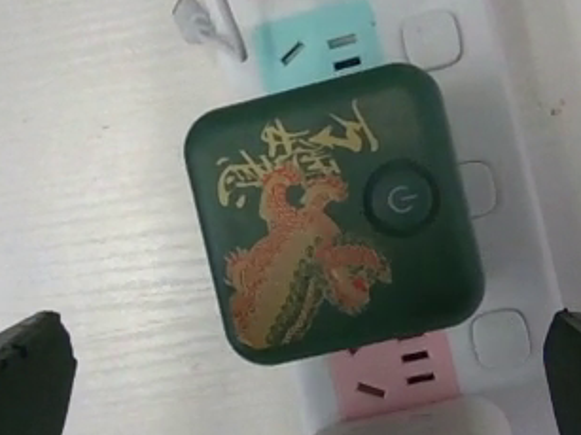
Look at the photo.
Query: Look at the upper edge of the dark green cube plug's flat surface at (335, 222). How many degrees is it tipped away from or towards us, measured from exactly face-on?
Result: 0°
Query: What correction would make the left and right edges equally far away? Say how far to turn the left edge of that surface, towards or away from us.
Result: turn it 5° towards us
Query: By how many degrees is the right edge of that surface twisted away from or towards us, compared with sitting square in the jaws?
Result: 6° towards us
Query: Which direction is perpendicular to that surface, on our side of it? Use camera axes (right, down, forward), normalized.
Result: (-0.14, 0.00, -0.99)
